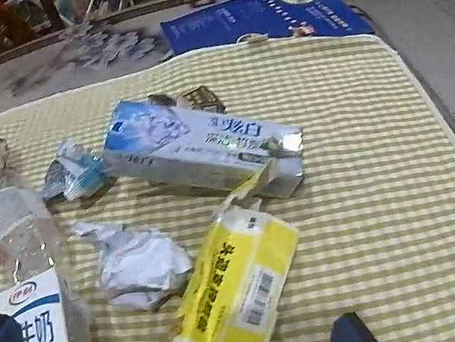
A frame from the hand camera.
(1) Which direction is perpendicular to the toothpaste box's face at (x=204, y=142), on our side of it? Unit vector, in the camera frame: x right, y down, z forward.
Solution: [0.18, -0.47, -0.86]
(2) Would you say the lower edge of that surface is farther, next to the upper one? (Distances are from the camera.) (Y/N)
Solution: N
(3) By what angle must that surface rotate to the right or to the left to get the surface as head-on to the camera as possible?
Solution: Turn it left by 9°.
